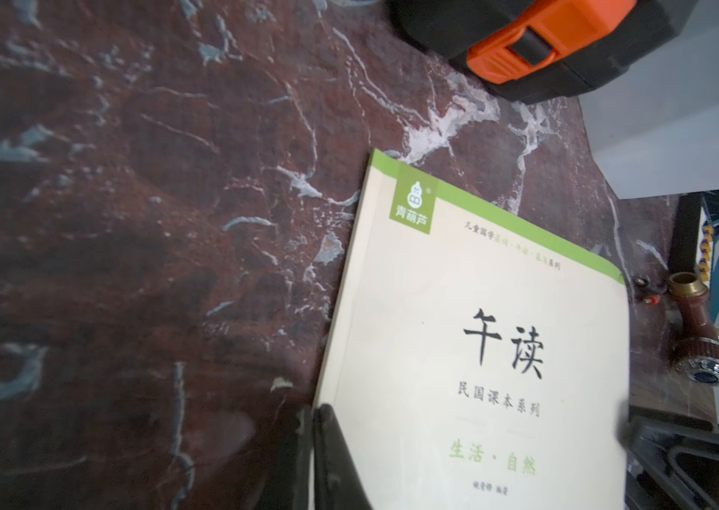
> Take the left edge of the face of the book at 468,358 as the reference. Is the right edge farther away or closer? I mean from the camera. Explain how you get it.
Normal (right, down, forward): x=0.50, y=-0.15, z=-0.85
Result: farther away
